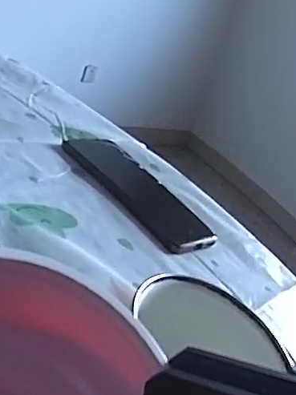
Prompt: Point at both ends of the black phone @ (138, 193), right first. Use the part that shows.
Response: (204, 256) and (68, 133)

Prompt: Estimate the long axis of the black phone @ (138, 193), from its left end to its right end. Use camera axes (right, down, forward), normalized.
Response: [0.68, 0.58, -0.45]

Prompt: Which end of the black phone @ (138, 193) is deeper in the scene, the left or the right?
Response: The left end.

